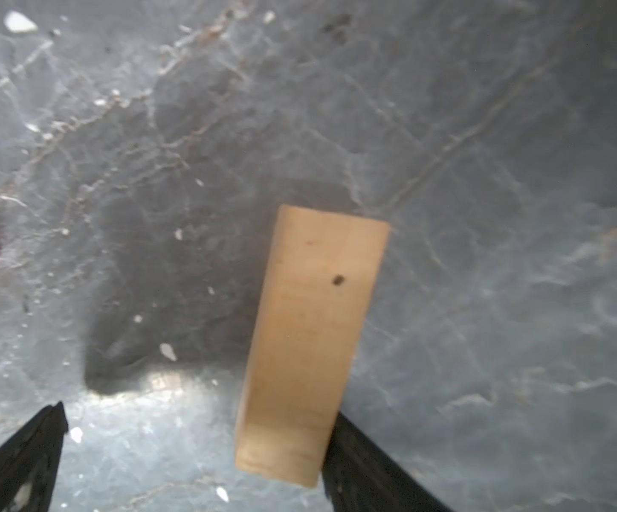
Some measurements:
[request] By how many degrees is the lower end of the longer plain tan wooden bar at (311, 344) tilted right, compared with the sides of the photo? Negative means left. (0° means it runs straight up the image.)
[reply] -16
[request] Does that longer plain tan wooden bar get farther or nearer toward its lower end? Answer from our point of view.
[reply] farther
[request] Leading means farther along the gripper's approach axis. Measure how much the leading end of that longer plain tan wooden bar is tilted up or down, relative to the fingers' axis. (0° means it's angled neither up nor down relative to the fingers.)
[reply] 75° up
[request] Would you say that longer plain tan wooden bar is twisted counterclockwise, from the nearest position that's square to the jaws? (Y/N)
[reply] N
